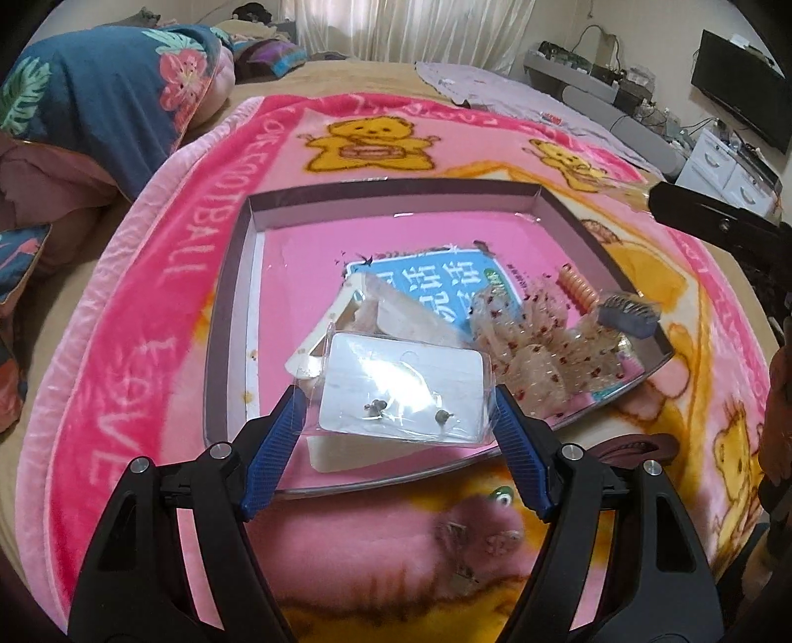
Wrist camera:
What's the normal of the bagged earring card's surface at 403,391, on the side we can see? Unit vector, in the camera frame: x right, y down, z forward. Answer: [0.07, -0.48, -0.88]
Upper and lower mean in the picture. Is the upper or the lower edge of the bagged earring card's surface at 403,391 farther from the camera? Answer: upper
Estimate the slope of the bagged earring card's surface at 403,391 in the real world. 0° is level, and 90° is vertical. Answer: 7 degrees
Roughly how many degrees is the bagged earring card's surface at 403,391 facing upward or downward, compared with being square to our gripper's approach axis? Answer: 45 degrees up
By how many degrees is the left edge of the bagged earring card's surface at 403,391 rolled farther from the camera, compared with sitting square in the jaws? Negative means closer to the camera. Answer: -3
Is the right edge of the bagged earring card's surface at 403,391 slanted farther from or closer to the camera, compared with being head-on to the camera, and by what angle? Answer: 6 degrees farther
